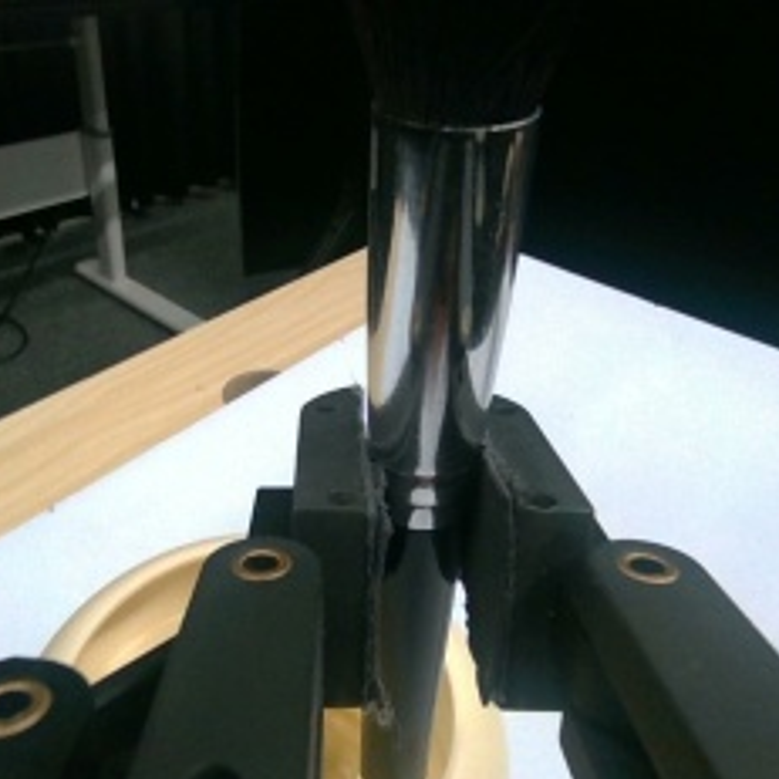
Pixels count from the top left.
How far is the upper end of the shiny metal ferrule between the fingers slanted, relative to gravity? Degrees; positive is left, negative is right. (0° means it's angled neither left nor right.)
1
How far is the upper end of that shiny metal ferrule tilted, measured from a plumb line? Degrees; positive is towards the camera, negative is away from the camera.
0
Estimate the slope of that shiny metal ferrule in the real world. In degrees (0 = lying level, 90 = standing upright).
89 degrees
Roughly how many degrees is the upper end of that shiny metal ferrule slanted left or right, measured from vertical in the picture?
right by 8 degrees
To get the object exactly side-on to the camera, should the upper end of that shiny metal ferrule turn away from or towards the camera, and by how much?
turn it away from the camera by 31 degrees
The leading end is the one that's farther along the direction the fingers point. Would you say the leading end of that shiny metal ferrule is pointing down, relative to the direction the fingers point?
yes
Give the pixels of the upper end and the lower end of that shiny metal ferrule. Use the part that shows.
x=470, y=111 and x=414, y=528
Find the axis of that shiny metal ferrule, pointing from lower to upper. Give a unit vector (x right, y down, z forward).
[0.08, -0.82, -0.56]
